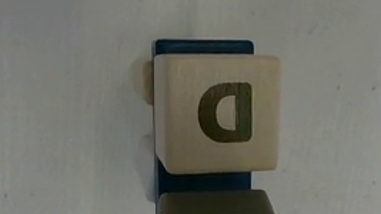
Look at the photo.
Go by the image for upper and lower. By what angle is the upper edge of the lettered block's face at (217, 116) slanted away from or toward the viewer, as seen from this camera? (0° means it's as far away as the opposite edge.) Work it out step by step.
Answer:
Normal (right, down, forward): x=0.09, y=0.05, z=-0.99
Result: toward by 4°
